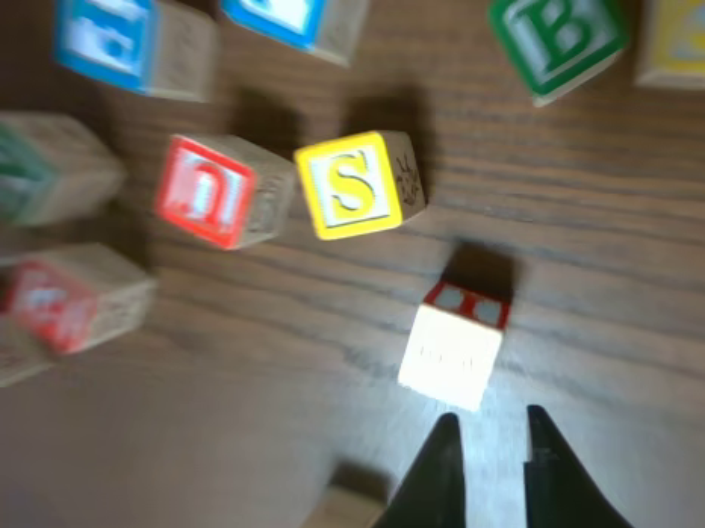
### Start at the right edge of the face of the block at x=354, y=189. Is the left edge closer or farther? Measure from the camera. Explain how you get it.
Normal (right, down, forward): x=-0.39, y=0.23, z=-0.89
Result: Farther

